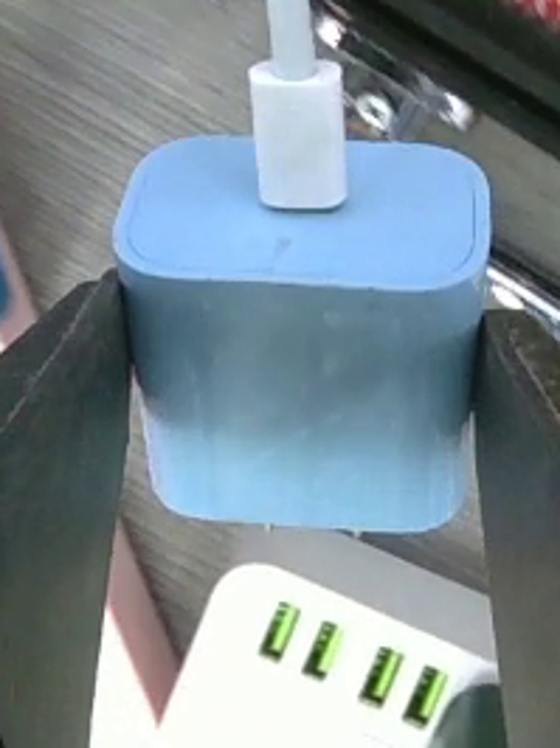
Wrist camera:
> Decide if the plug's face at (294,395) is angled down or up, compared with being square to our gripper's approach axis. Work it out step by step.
Normal (right, down, forward): [-0.14, 0.70, -0.70]
Fingers: [0.03, -0.86, 0.51]
Result: up
